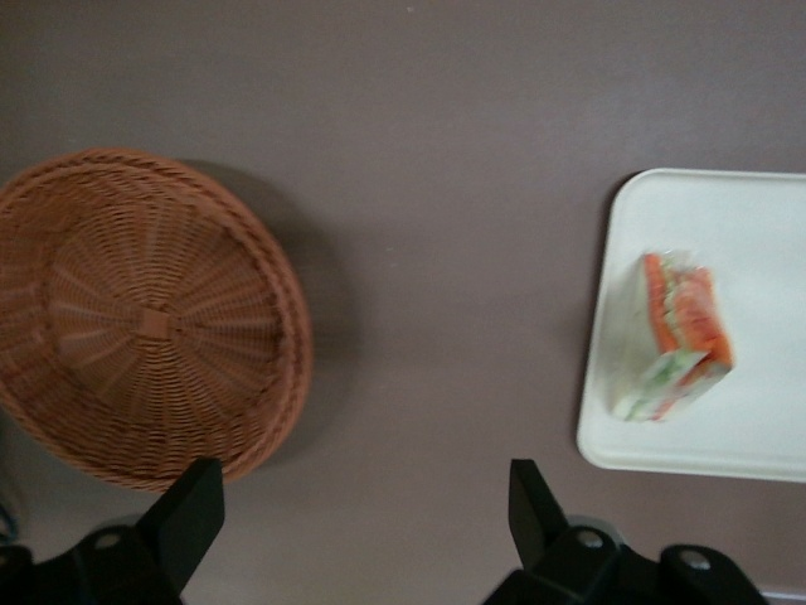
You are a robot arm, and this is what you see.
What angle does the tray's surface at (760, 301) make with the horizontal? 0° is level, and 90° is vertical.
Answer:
1 degree
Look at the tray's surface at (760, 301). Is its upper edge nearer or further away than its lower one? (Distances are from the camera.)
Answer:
nearer
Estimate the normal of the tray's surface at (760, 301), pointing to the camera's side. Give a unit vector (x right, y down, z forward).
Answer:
[-0.07, 0.25, -0.97]
